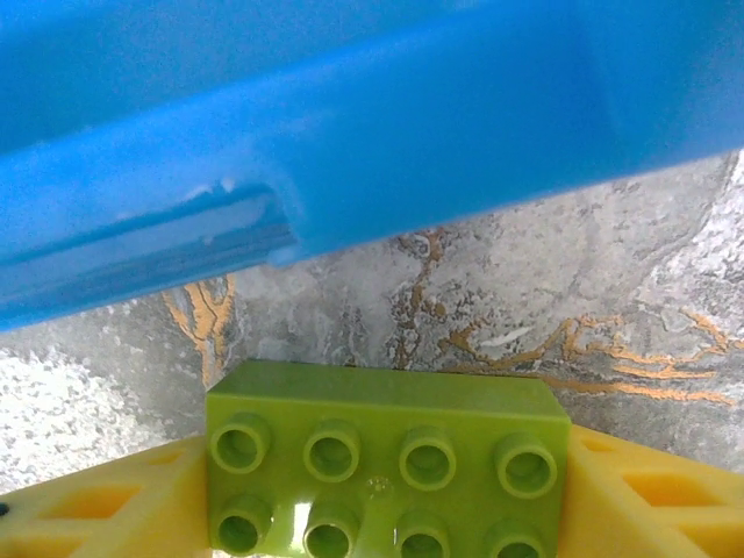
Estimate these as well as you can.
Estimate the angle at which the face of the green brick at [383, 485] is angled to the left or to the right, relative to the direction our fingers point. left by 5 degrees
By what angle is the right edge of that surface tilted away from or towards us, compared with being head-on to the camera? towards by 4 degrees
